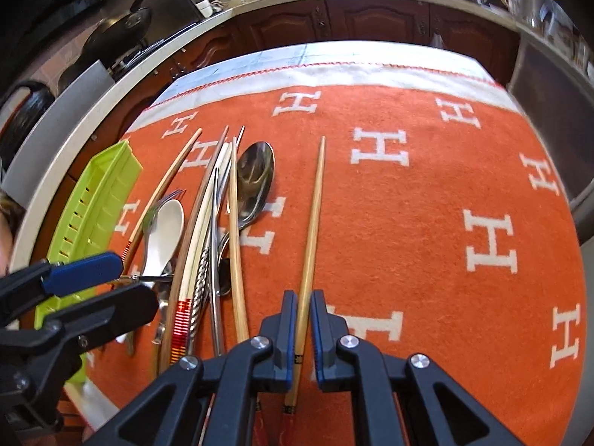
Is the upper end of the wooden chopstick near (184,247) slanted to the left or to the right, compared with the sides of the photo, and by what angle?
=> right by 14°
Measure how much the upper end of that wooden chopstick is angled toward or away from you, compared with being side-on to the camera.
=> away by 30°
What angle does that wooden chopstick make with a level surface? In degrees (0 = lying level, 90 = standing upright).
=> 3°
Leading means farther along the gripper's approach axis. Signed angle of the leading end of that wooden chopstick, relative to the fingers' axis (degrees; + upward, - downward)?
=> 46
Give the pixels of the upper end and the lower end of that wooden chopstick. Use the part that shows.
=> (228,125) and (164,373)
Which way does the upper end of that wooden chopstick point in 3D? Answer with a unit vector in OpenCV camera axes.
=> x=0.04, y=-0.85, z=0.53
